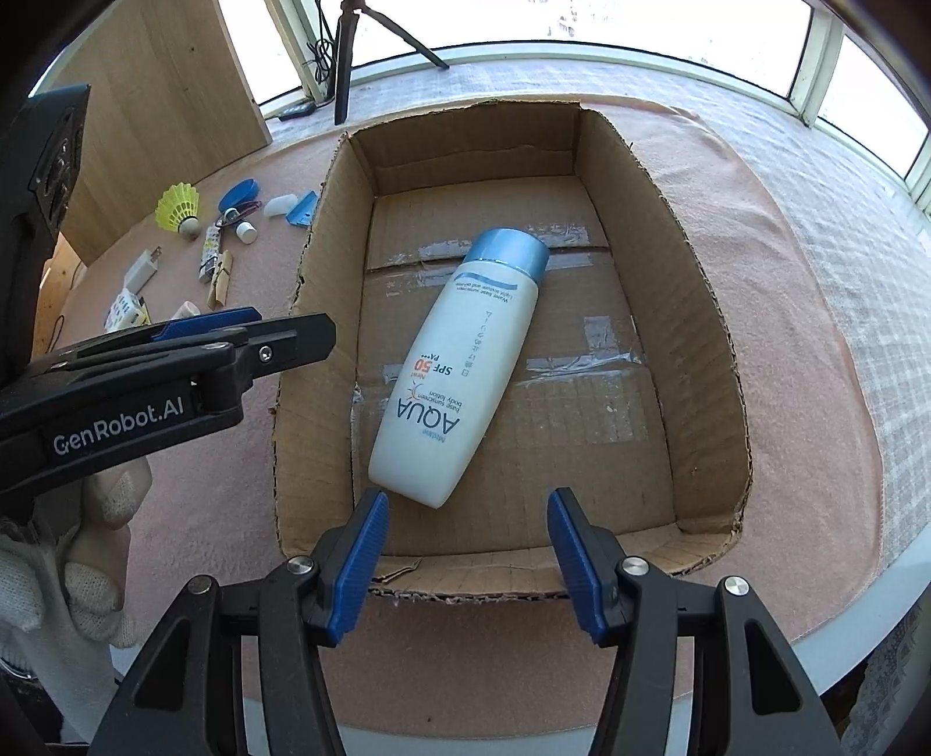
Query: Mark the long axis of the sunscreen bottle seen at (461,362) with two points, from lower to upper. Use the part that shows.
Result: (406,498) and (517,229)
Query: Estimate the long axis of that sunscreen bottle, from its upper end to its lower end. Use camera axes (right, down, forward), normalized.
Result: [-0.35, 0.87, -0.34]
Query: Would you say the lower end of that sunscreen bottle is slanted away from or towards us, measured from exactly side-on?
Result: Towards
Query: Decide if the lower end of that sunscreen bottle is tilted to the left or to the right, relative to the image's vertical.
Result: Left
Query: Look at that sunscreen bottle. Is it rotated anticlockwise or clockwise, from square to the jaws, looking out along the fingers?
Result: Clockwise
